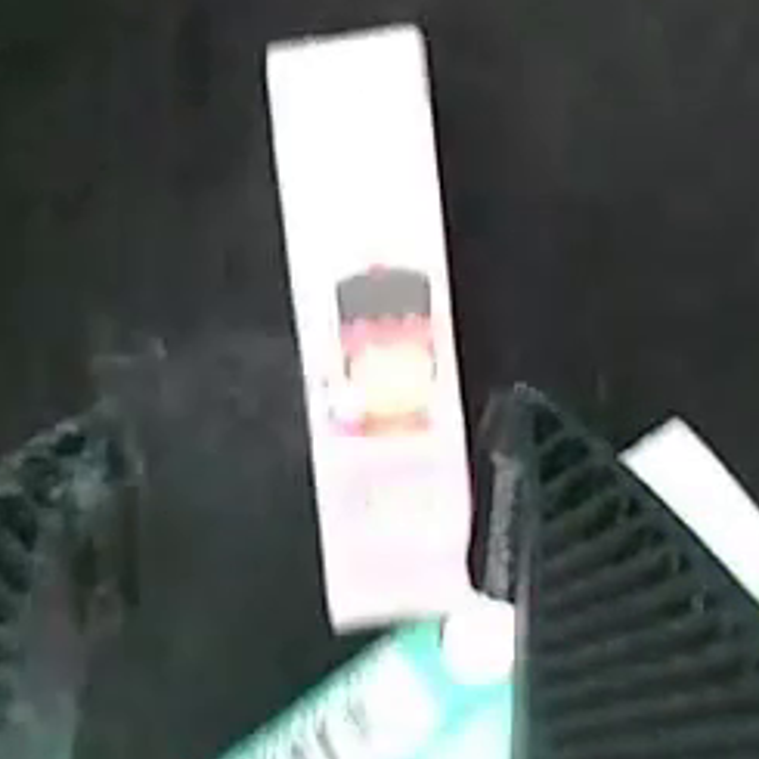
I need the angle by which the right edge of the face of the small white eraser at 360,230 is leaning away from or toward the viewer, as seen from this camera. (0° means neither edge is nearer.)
2° toward the viewer.
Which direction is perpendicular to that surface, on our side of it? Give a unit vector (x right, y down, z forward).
x=-0.02, y=0.13, z=-0.99
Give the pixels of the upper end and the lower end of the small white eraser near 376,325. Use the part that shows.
340,34 and 413,624
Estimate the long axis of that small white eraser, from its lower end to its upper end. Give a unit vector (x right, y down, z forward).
x=-0.12, y=-0.98, z=-0.16
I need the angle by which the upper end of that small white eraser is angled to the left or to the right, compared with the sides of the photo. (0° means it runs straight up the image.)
7° to the left.
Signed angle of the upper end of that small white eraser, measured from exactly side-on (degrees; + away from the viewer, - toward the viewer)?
-8
